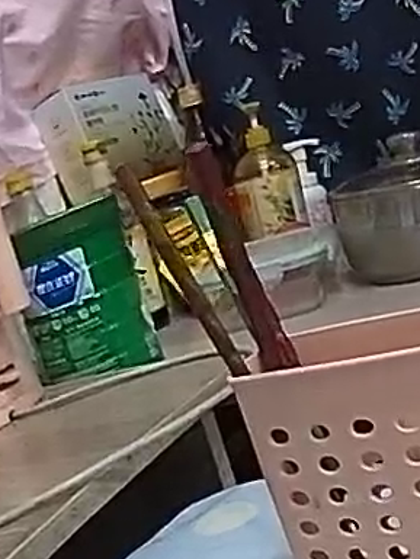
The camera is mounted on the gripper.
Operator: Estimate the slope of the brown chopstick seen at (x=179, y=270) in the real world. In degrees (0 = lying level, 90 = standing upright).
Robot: 71 degrees.
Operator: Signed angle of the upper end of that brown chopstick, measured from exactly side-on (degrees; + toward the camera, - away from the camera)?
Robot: -7
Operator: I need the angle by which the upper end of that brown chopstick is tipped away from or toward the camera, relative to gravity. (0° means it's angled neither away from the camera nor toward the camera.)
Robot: 13 degrees away from the camera.
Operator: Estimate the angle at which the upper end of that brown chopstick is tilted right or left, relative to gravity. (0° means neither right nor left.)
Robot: 14 degrees left.
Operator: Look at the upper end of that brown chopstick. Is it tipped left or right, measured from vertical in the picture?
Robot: Left.
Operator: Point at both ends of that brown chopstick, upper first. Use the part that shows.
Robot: (x=118, y=166) and (x=242, y=374)
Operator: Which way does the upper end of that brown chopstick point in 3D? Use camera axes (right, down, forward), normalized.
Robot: (-0.53, -0.84, 0.09)
